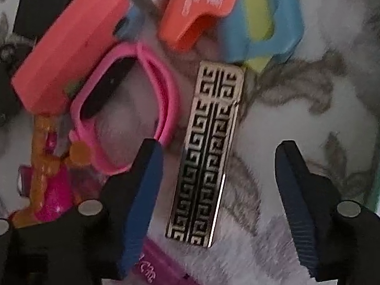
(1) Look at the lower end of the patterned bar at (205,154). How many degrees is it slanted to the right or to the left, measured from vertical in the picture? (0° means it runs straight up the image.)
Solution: to the left by 10 deg
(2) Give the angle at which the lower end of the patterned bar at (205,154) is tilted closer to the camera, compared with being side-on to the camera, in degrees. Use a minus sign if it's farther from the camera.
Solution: -5
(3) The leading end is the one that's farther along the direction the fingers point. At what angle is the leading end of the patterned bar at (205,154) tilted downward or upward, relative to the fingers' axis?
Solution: upward by 63 deg
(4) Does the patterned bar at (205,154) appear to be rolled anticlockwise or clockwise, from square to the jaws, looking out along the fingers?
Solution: clockwise
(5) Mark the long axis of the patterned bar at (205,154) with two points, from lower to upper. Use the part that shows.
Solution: (190,245) and (221,63)
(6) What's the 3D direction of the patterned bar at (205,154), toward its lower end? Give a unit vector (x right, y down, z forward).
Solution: [-0.17, 0.98, 0.05]
